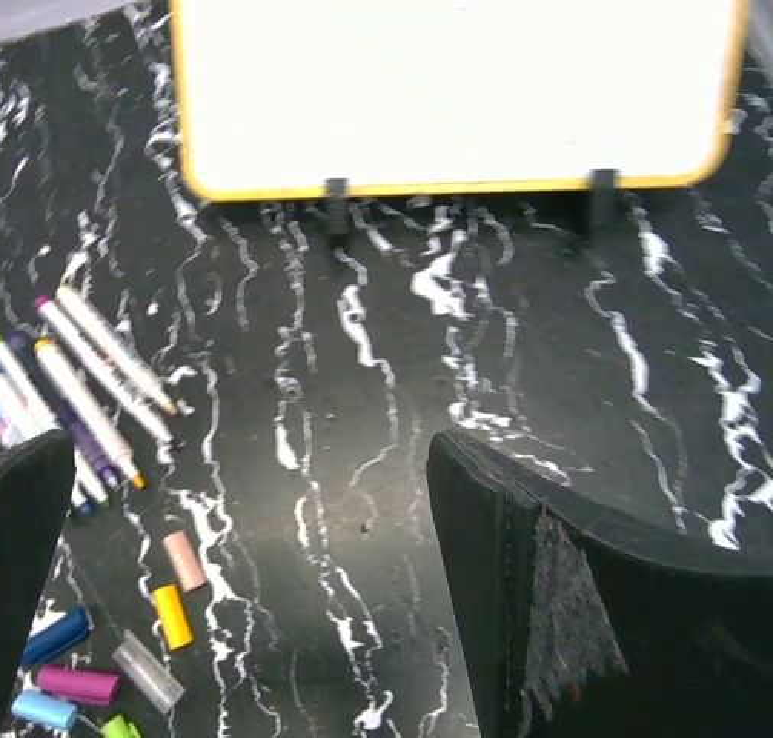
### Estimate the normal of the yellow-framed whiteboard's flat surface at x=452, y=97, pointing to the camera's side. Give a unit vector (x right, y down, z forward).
(0.03, 0.24, -0.97)

